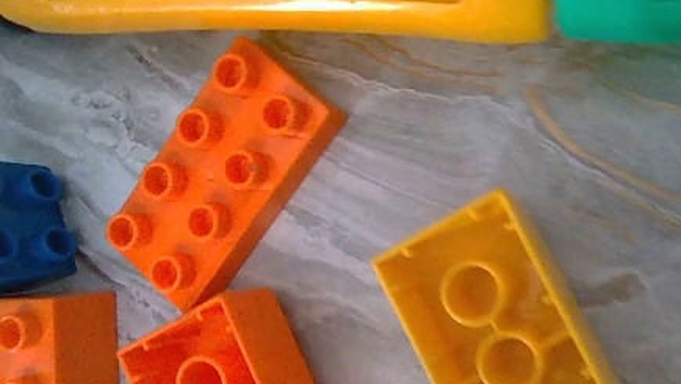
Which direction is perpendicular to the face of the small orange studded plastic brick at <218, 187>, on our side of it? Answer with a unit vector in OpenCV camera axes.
[-0.43, -0.06, -0.90]
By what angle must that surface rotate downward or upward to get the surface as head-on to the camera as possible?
Turn it down by 4 degrees
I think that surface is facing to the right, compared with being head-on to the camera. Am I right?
No
